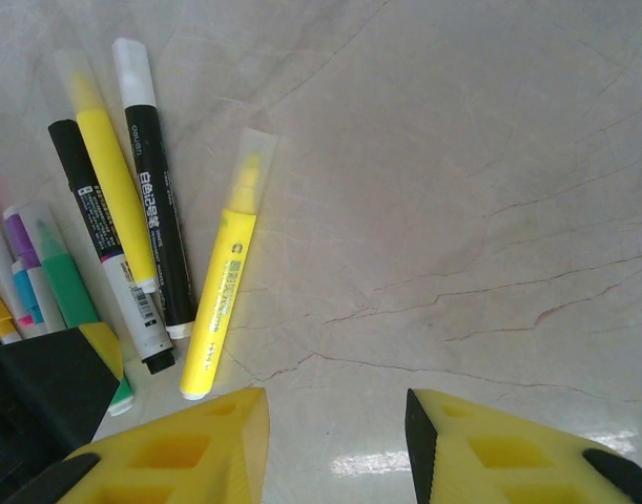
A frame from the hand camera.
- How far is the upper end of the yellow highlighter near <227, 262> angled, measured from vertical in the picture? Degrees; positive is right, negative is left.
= 14
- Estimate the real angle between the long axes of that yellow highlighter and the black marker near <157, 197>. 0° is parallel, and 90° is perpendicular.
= 30 deg
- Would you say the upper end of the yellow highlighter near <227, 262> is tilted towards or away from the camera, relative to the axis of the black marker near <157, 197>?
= towards the camera
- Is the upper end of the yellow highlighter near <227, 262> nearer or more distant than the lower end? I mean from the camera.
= nearer
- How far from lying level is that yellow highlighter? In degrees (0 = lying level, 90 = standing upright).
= 1 deg
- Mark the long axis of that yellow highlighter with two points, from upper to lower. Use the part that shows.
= <261, 132> and <192, 400>
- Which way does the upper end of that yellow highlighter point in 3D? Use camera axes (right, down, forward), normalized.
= x=0.29, y=-0.93, z=-0.23
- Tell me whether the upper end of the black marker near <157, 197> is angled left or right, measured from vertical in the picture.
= left
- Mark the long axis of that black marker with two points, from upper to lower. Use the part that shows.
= <126, 38> and <185, 337>
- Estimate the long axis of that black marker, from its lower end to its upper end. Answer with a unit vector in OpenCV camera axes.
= x=-0.18, y=-0.98, z=-0.03
